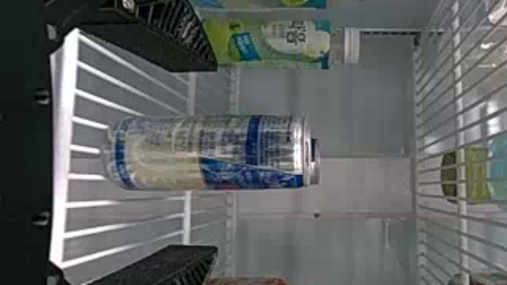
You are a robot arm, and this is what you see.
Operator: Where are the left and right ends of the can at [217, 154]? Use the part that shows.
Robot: [102, 161] and [313, 148]
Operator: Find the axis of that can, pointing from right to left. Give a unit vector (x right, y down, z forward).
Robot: [-0.97, 0.06, 0.24]
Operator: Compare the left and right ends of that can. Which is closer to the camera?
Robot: right
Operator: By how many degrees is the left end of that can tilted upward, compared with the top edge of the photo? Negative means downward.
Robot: -3
